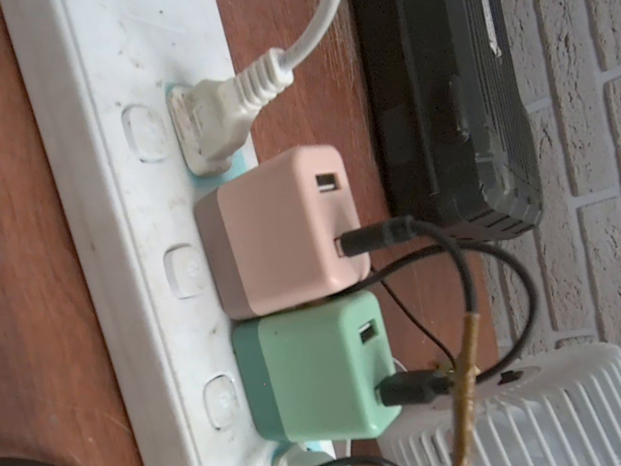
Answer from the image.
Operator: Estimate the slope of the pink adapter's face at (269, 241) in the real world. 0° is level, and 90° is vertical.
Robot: 88 degrees.
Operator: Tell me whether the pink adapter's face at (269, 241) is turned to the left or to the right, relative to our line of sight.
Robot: Left.
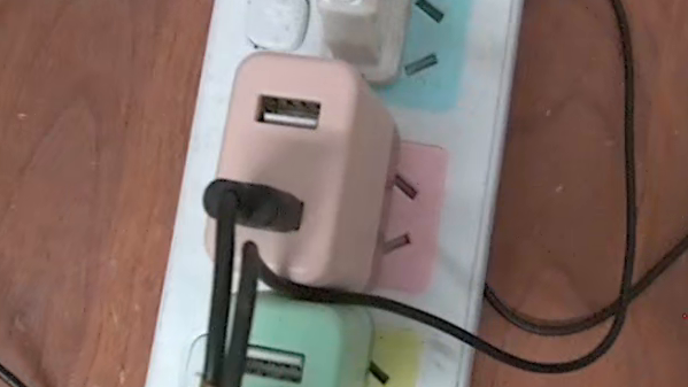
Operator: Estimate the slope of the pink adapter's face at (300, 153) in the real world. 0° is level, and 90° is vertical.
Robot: 2 degrees.
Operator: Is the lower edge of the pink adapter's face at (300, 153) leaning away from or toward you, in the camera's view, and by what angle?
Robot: Toward by 13 degrees.
